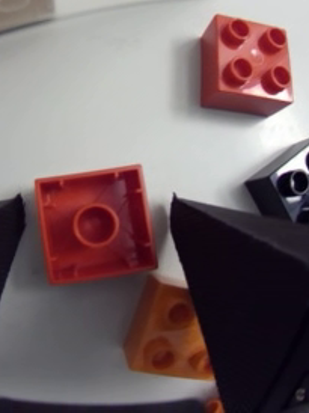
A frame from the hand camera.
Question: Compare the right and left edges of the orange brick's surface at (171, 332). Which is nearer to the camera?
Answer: Left

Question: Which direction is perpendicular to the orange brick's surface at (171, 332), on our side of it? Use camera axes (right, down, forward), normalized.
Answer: x=0.18, y=0.01, z=-0.98

